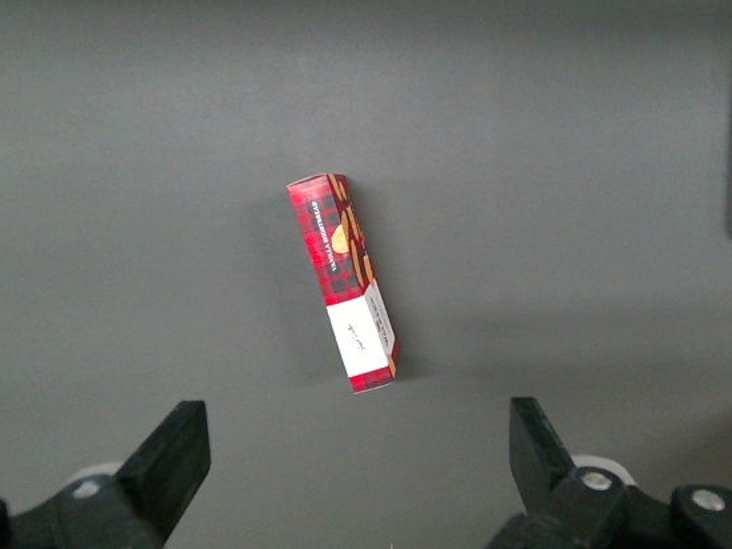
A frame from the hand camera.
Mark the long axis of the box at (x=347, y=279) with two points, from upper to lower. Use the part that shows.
(x=312, y=176) and (x=383, y=385)
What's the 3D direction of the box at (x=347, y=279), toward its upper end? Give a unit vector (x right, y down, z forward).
(-0.32, -0.94, -0.10)
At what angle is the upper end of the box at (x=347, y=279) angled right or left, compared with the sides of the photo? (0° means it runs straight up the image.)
Left by 19°.
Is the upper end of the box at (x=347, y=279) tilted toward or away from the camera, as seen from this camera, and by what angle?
Toward by 6°.
